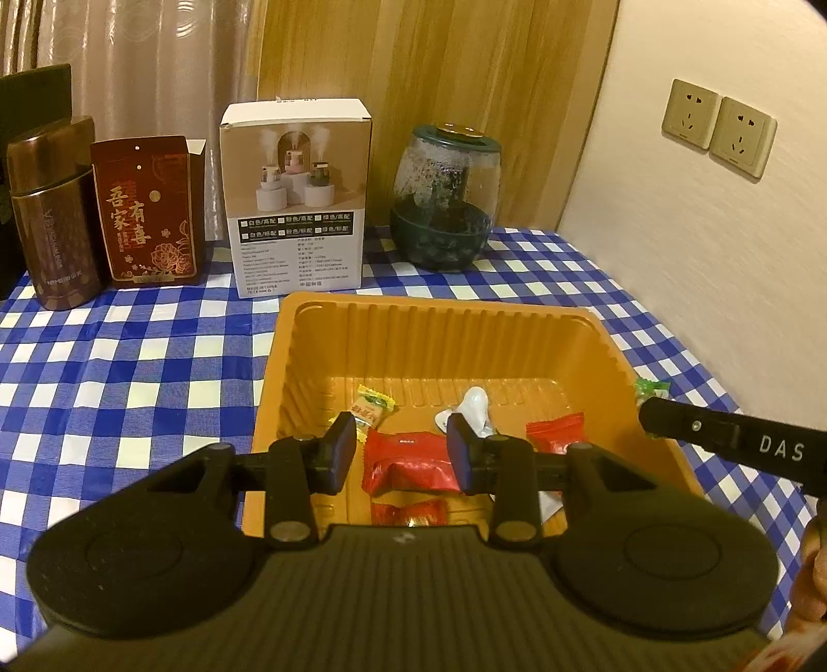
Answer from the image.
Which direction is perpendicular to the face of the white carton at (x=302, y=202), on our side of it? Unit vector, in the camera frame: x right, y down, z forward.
(0.29, 0.66, -0.70)
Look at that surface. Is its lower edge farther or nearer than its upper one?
farther
